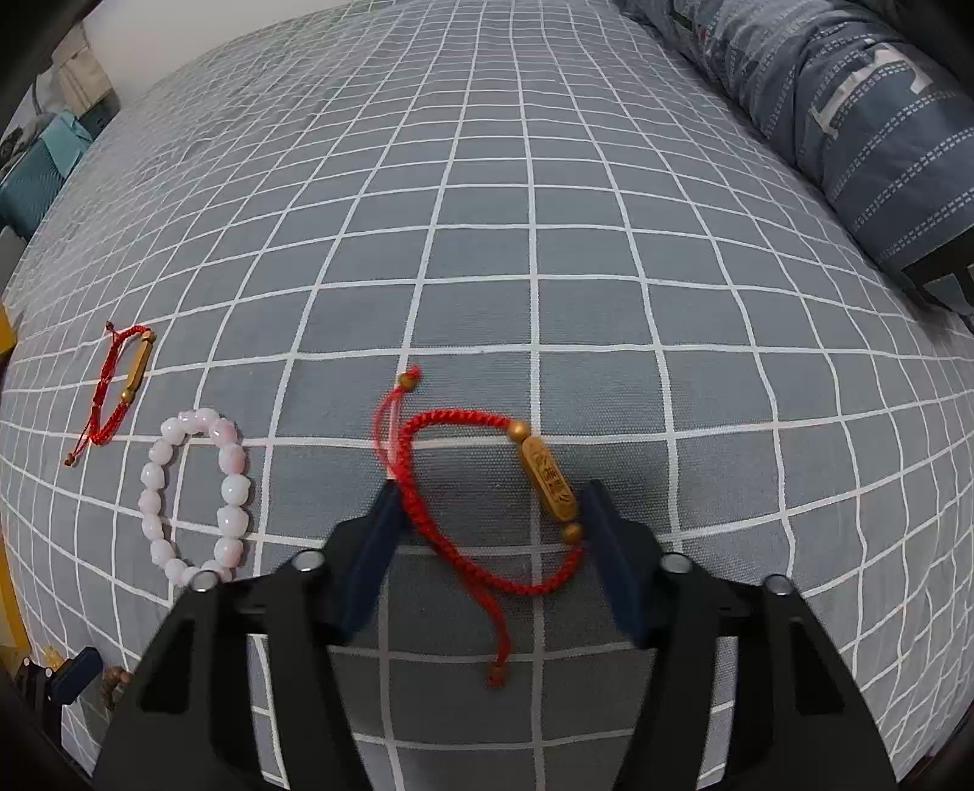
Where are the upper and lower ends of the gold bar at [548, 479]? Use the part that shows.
[526, 438] and [569, 521]
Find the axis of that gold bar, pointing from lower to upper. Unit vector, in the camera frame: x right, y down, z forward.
(-0.43, -0.84, 0.32)
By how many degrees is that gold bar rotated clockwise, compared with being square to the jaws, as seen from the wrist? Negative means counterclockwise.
-31
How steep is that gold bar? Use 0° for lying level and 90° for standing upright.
4 deg
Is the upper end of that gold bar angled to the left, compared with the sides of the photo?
yes
